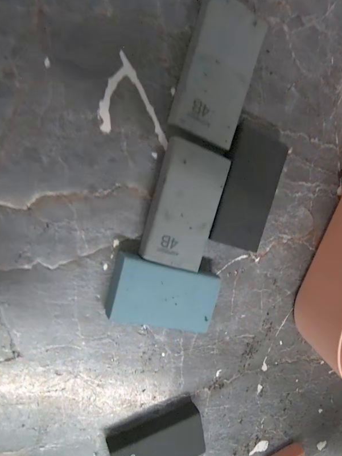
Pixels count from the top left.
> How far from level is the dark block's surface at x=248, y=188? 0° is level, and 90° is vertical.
1 degree
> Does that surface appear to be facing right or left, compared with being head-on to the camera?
Right
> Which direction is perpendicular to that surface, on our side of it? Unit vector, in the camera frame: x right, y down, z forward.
x=0.34, y=0.17, z=-0.93
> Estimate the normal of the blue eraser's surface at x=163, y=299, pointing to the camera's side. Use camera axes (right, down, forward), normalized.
x=0.35, y=0.17, z=-0.92
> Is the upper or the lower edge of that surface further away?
Lower
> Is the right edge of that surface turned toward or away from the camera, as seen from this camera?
Away
